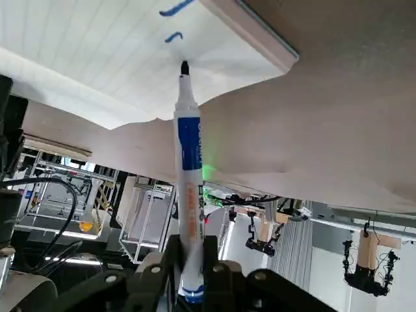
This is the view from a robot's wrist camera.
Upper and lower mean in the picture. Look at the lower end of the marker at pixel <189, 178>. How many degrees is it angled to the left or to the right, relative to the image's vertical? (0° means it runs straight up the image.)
right by 3 deg
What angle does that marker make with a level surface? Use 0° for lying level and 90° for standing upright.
65 deg
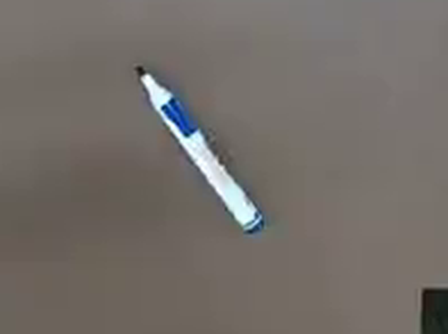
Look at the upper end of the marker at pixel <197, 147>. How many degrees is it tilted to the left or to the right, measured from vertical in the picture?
left by 36 deg
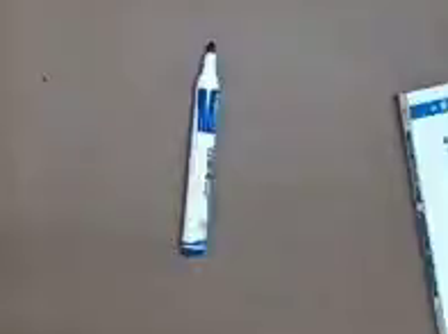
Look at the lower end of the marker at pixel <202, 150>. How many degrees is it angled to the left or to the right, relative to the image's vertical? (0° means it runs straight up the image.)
left by 5 deg
